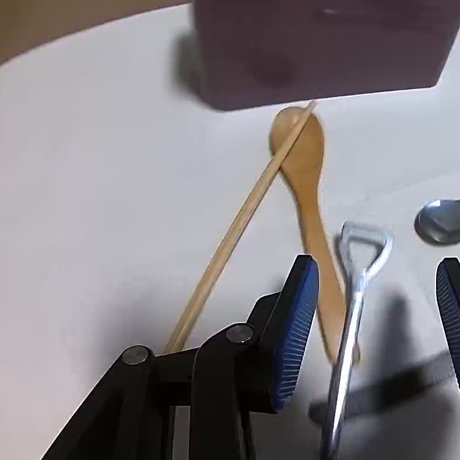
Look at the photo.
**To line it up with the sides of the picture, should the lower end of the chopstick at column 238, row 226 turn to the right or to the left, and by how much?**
turn it right by 30°

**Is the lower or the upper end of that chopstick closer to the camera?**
lower

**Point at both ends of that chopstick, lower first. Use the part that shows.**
column 170, row 353 and column 316, row 102

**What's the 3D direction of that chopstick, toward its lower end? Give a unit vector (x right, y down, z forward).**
(-0.49, 0.80, -0.34)

